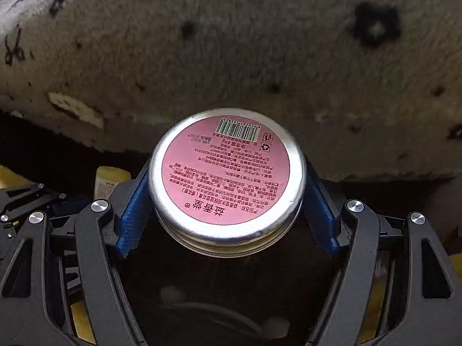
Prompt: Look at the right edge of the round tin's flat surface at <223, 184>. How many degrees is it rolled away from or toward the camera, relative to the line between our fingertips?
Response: Toward by 3°

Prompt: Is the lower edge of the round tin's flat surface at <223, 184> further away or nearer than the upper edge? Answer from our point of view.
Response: Nearer

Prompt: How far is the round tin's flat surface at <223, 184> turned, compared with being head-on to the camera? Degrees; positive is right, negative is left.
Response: -3

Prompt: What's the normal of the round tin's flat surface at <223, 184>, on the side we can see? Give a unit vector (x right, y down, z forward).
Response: x=-0.02, y=-0.44, z=-0.90

